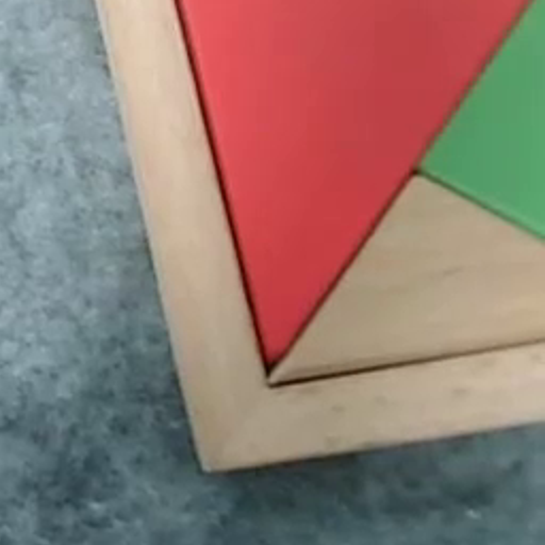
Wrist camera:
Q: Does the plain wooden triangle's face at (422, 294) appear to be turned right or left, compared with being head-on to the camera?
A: Right
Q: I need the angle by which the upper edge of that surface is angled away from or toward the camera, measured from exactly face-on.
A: 11° away
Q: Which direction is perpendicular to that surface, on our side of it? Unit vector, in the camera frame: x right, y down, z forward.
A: (0.13, -0.20, -0.97)
